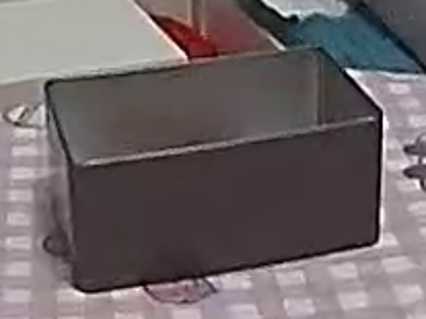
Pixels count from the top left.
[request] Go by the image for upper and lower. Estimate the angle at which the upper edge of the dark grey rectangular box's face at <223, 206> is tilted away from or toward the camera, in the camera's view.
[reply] 29° toward
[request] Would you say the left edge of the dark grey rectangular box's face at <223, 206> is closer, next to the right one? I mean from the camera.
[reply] yes
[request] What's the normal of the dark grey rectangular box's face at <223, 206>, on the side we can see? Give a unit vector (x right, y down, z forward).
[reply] (0.25, 0.44, -0.86)
